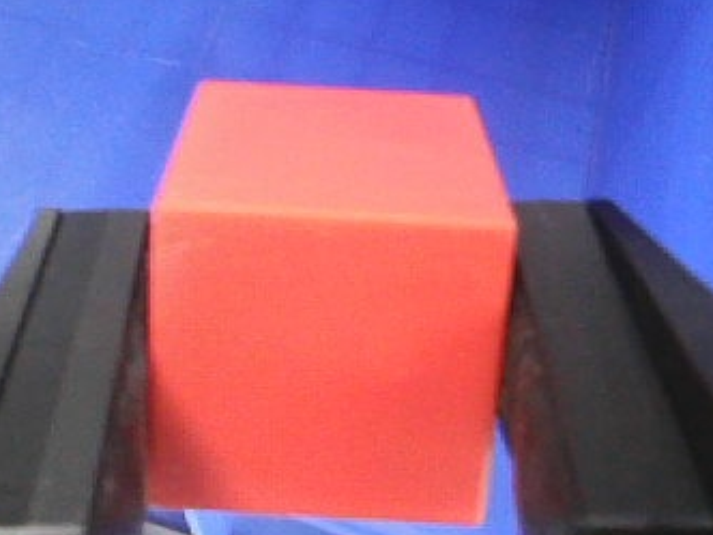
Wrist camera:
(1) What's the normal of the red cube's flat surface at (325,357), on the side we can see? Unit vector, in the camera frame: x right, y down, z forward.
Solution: [0.04, 0.58, -0.81]
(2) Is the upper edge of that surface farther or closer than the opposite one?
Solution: closer
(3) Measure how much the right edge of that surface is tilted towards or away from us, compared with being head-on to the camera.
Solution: away from us by 1°
